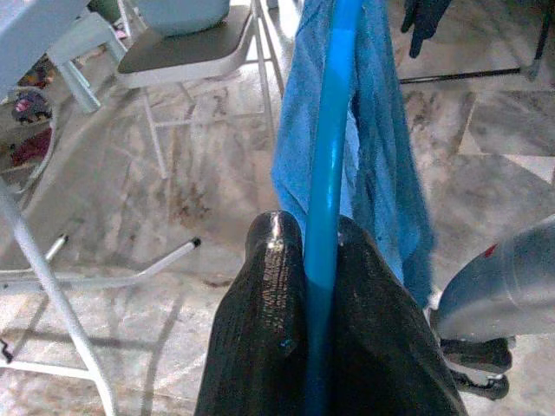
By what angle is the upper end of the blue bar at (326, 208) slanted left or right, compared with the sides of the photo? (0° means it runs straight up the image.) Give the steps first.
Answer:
Ends: upper (340, 0); lower (310, 415)
Result: Right by 4 deg.
